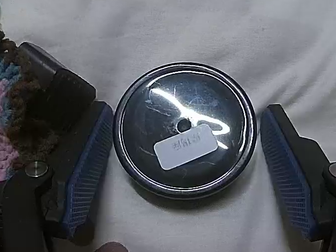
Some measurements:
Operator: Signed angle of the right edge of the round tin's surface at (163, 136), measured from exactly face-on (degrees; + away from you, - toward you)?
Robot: -4
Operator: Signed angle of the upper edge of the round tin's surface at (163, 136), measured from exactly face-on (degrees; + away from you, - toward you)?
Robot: 14
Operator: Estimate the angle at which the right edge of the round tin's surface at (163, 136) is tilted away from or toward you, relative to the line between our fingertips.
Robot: 0 degrees
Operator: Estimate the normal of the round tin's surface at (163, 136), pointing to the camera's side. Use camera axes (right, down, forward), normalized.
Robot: (-0.06, -0.28, -0.96)
